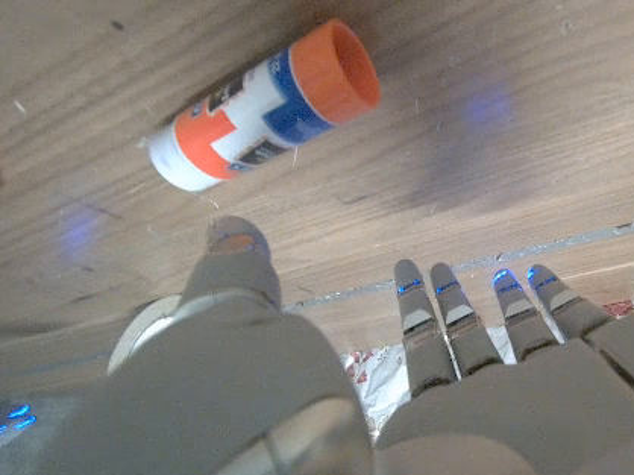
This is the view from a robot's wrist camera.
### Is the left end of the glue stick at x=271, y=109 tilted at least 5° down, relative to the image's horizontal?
yes

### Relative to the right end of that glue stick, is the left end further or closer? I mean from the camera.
further

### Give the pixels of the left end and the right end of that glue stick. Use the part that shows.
x=161, y=172 and x=367, y=54

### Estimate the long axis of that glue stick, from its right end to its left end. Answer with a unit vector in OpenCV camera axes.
(-0.72, 0.31, 0.62)

